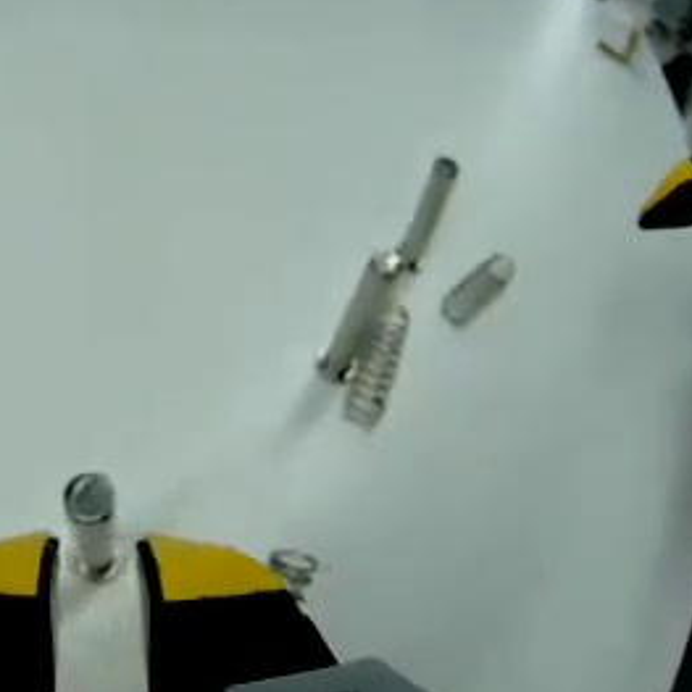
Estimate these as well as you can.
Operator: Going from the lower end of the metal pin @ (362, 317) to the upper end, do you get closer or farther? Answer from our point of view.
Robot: closer
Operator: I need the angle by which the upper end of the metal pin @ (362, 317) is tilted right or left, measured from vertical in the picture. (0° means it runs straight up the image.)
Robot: 27° right
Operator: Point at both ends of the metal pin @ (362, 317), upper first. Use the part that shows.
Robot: (393, 252) and (327, 381)
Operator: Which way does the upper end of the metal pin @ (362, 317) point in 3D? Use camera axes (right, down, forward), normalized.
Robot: (0.32, -0.59, -0.74)
